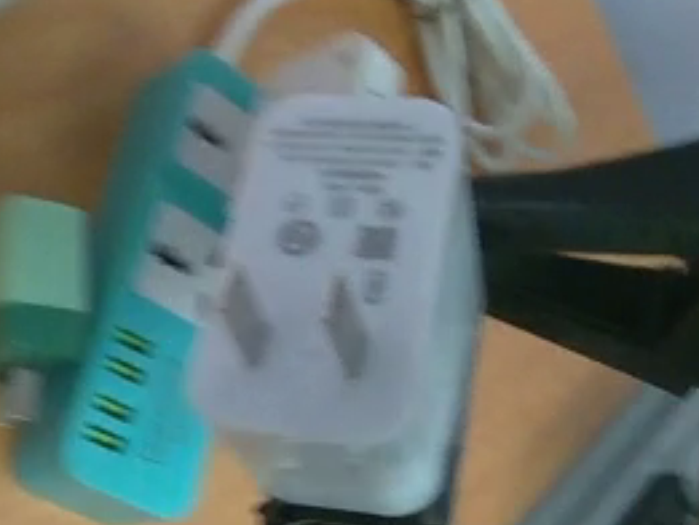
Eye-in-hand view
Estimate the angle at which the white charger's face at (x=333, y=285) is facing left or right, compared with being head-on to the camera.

9 degrees left

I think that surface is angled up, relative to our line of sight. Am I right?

yes

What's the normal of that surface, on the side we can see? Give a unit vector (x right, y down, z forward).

(-0.13, -0.48, -0.87)

